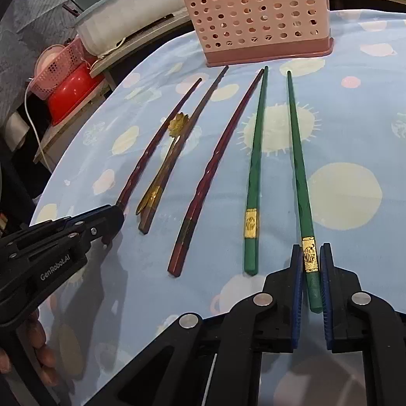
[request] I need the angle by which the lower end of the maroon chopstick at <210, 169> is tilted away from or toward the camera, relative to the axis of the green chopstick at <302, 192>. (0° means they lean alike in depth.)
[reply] away from the camera by 9°
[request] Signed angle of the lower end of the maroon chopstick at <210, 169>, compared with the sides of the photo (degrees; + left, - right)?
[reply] 24
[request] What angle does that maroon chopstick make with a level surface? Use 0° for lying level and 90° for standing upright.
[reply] 1°
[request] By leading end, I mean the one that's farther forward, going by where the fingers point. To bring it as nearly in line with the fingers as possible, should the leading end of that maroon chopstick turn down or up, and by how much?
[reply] turn it down by 41°
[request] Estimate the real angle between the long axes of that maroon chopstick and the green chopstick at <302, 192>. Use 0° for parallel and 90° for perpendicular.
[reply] 13°
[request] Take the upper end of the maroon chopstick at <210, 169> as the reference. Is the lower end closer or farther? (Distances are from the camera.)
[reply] closer
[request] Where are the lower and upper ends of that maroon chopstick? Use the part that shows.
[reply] <172, 275> and <263, 69>
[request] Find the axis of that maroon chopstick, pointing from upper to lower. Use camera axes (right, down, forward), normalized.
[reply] x=-0.34, y=0.84, z=-0.42
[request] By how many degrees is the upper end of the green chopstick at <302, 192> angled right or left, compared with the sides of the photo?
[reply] left by 7°
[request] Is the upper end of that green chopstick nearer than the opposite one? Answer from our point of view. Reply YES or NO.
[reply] NO
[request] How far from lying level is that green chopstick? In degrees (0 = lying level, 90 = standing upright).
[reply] 3°
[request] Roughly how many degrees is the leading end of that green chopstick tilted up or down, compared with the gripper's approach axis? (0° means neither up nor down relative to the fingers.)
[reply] up by 38°
